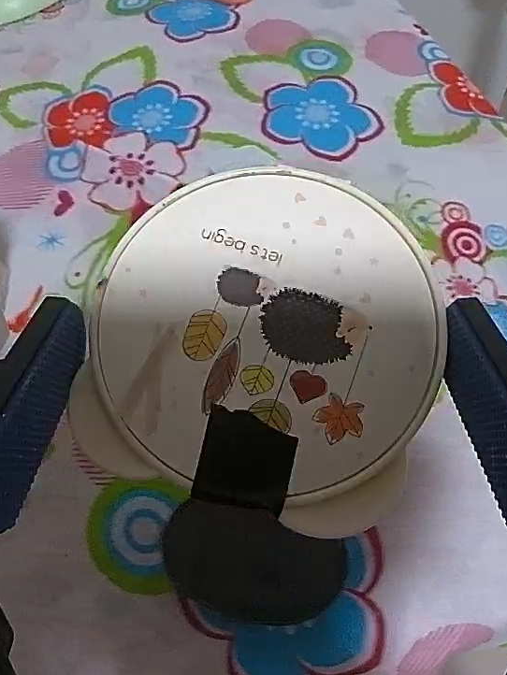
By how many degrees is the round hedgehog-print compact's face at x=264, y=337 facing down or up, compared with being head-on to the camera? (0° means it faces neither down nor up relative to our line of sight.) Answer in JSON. {"direction": "up", "degrees": 14}
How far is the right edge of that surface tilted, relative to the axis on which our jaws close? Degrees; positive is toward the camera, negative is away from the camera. 2
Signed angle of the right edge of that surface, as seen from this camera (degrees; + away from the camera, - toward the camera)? -1
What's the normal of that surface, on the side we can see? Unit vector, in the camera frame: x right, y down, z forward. (-0.04, -0.24, -0.97)
